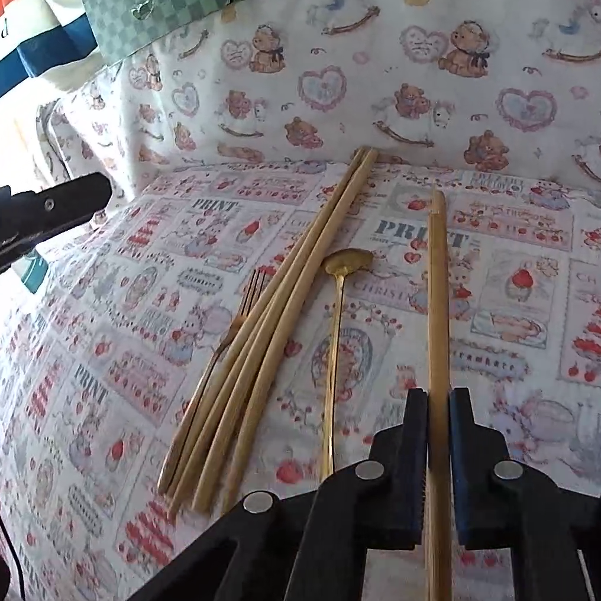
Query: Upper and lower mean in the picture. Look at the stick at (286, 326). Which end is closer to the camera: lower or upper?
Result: lower
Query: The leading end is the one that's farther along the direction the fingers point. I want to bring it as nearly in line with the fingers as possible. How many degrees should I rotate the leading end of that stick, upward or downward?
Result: turn it down by 43°
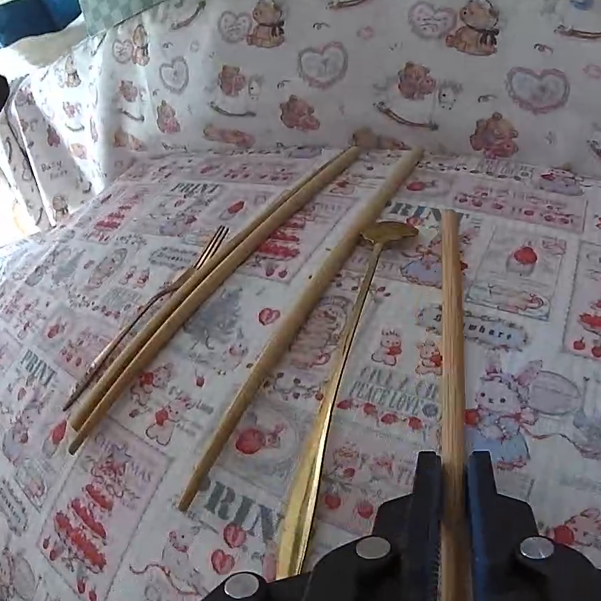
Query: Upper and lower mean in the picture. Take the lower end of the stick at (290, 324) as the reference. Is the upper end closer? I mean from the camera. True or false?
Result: false
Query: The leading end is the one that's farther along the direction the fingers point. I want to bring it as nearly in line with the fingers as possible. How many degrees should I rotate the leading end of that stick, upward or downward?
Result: turn it down by 39°
